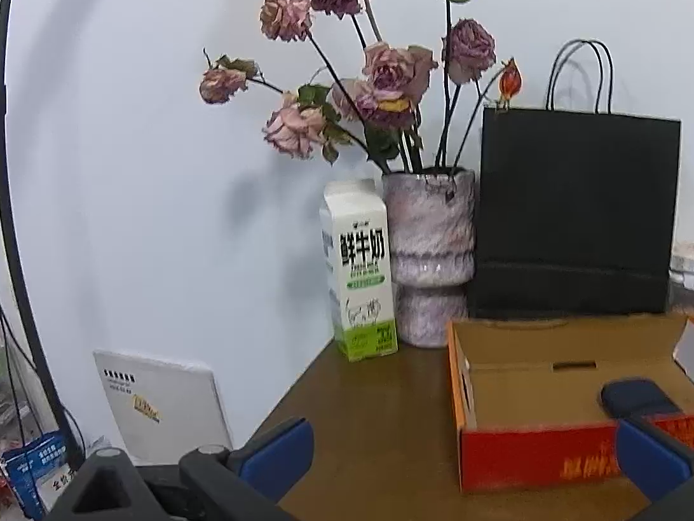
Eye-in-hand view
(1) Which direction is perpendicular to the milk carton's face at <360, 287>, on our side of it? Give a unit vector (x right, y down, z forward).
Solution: [0.26, 0.22, -0.94]
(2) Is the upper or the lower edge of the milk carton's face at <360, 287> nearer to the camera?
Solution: upper
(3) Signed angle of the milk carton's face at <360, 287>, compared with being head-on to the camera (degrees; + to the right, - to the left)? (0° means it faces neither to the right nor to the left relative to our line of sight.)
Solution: 18
